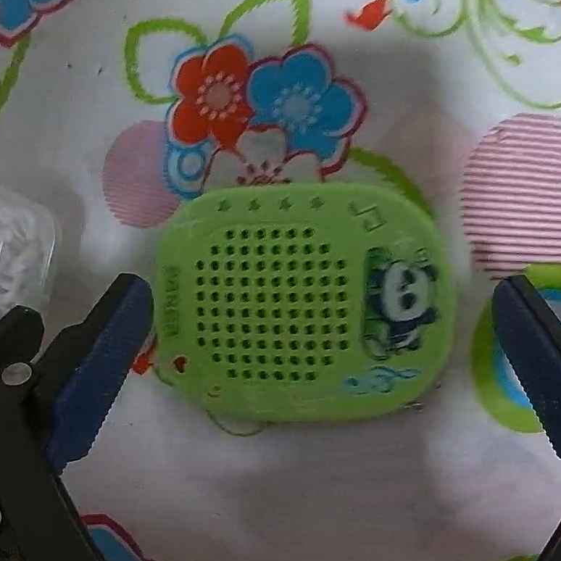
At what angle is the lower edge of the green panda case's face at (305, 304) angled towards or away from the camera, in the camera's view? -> 4° away from the camera.
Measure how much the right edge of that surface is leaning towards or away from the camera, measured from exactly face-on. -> 7° towards the camera.
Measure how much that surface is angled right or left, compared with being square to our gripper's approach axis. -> 6° left.
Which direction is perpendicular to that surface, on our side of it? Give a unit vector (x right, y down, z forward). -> x=-0.17, y=0.02, z=-0.98
